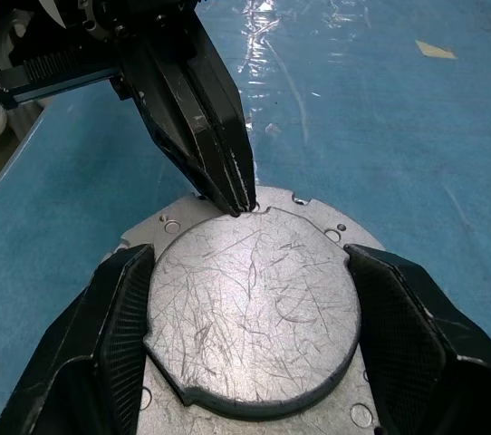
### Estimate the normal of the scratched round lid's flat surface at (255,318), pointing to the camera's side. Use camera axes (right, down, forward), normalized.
[0.06, -0.69, -0.72]

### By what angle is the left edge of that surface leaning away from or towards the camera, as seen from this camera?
6° towards the camera

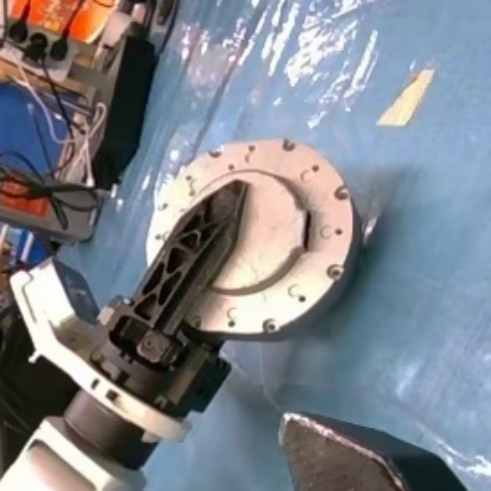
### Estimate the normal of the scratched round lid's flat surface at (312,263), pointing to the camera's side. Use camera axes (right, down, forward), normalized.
[-0.42, -0.39, -0.82]

